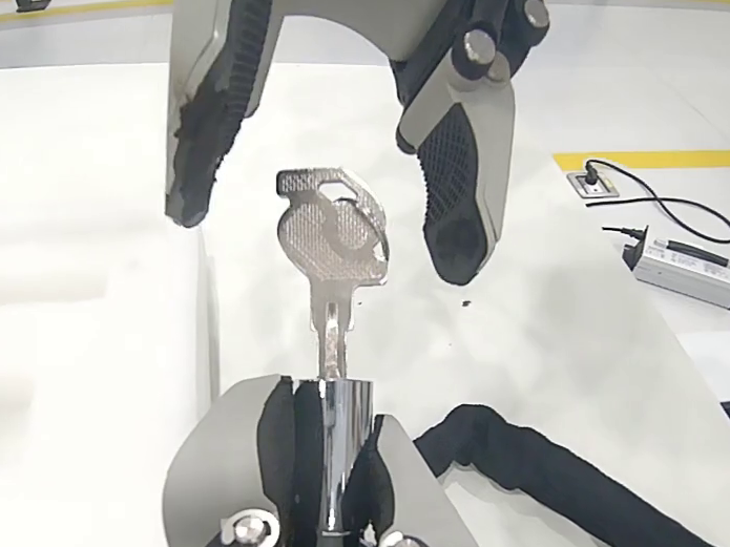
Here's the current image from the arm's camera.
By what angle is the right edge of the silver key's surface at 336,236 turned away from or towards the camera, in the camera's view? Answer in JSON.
{"direction": "away", "degrees": 1}
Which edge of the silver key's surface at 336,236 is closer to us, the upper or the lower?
The lower edge.
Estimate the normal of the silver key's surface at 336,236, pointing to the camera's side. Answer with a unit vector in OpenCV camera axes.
x=0.07, y=-0.09, z=-0.99
